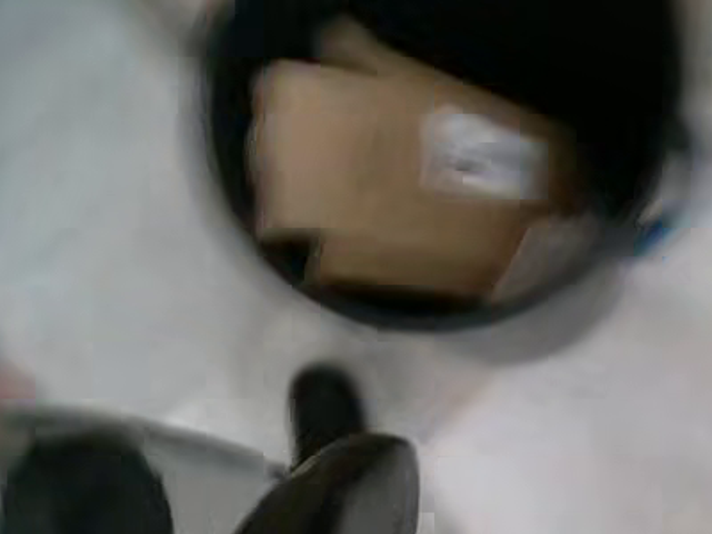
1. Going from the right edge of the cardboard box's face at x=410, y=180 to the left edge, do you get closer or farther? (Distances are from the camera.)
closer
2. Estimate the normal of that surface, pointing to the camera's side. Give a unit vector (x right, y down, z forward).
(0.43, -0.05, -0.90)
